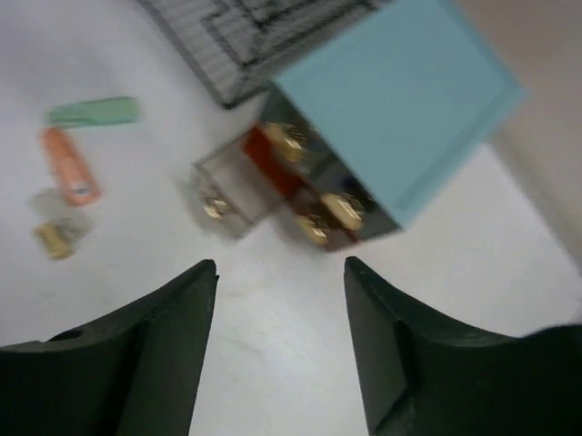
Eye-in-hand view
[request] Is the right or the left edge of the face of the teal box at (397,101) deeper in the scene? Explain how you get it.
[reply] Normal (right, down, forward): x=0.30, y=-0.22, z=-0.93
Result: Right.
